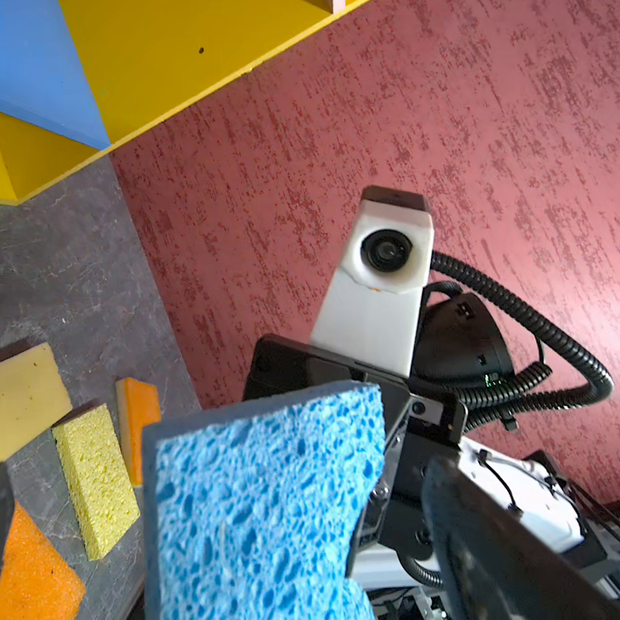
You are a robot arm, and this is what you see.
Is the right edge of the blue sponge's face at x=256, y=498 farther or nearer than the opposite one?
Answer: farther
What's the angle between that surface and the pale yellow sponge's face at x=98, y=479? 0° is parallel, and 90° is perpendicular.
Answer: 46 degrees
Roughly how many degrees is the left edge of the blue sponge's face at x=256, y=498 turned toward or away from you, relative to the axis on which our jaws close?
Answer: toward by 27 degrees
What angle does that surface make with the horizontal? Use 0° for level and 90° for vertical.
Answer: 46 degrees
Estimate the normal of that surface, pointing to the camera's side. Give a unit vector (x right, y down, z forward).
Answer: (0.65, 0.00, -0.76)
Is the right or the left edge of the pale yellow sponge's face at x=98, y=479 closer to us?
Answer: left
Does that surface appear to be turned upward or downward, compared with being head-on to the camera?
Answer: up
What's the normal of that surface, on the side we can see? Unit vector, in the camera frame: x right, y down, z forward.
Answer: (0.92, -0.37, -0.13)
